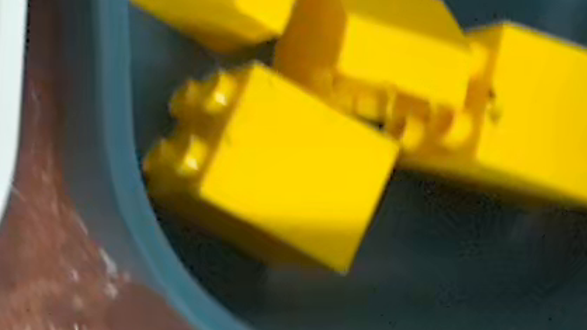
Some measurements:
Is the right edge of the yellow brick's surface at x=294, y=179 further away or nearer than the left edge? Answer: Further away.
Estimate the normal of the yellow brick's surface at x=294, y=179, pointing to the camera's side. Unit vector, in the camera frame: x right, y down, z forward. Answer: (0.49, -0.02, -0.87)
